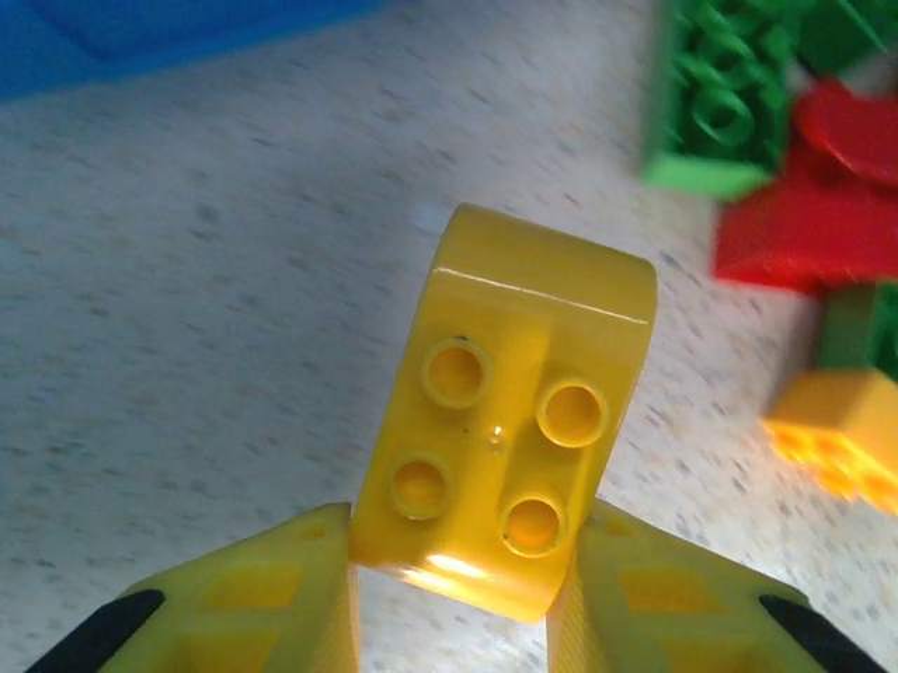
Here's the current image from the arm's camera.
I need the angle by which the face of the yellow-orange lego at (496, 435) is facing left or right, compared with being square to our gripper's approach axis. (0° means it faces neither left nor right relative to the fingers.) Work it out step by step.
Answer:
Normal (right, down, forward): (-0.05, -0.02, -1.00)
Fingers: (0.02, -0.46, 0.89)
Result: 2° left
